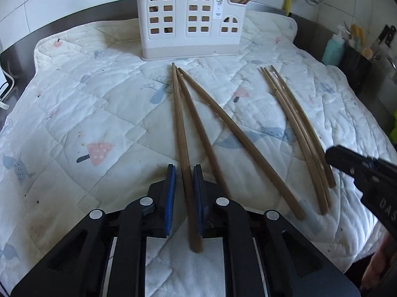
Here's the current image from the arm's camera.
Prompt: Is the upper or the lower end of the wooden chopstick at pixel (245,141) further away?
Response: The upper end

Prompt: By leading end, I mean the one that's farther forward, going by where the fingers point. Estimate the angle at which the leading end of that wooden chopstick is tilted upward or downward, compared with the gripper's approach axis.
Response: Upward by 33 degrees

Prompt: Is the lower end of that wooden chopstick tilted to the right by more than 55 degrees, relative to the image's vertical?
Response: Nope

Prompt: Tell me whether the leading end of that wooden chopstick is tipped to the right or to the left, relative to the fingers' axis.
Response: To the left

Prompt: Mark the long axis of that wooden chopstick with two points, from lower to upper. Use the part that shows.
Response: (303,219) and (178,68)

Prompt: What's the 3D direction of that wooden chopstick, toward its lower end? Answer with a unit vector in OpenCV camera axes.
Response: x=0.48, y=0.74, z=-0.47

